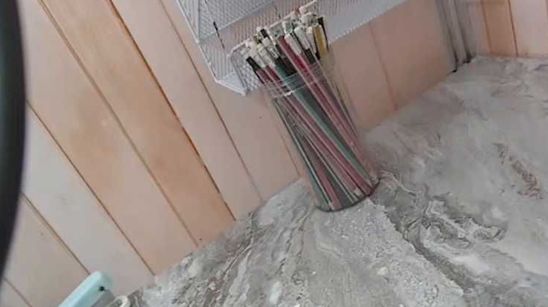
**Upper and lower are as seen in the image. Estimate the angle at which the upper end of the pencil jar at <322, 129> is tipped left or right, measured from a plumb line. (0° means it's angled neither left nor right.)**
Right by 2°.

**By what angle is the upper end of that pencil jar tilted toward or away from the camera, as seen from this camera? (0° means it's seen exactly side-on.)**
Toward by 20°.

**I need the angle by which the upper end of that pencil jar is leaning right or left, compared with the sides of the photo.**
Left by 21°.

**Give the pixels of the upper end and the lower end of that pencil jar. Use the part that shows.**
<291, 48> and <351, 205>

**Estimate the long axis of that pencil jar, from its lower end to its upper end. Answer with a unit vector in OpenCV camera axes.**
x=-0.40, y=-0.86, z=-0.33

